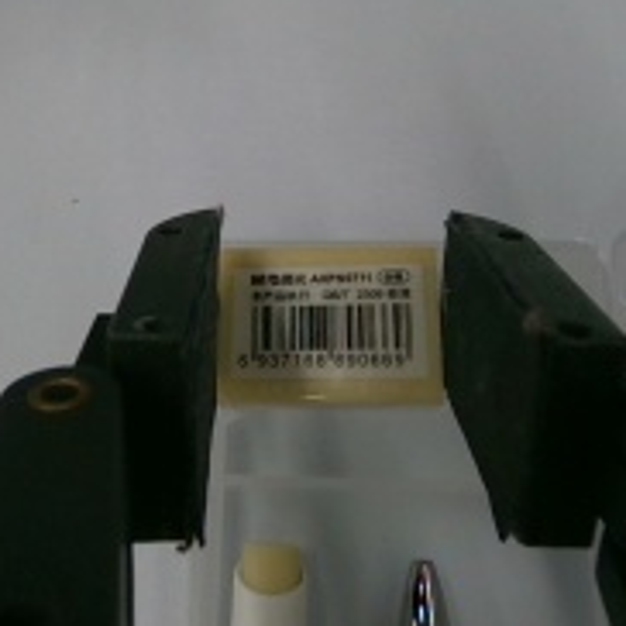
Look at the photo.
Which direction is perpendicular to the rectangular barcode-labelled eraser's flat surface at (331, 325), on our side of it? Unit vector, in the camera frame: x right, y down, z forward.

(0.06, -0.16, -0.99)

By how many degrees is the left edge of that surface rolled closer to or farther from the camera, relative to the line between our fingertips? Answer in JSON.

{"direction": "farther", "degrees": 1}

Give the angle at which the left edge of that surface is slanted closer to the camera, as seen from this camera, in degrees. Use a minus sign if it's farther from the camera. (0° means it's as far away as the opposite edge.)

5

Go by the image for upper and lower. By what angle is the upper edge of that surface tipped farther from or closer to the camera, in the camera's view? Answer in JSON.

{"direction": "farther", "degrees": 8}

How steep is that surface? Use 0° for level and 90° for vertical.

6°

